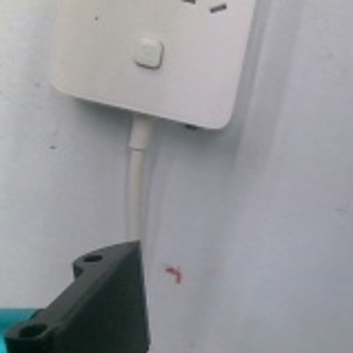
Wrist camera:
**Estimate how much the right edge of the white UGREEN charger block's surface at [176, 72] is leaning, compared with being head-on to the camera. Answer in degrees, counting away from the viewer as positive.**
-6

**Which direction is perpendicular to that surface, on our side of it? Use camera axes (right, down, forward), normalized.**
x=-0.12, y=0.04, z=-0.99

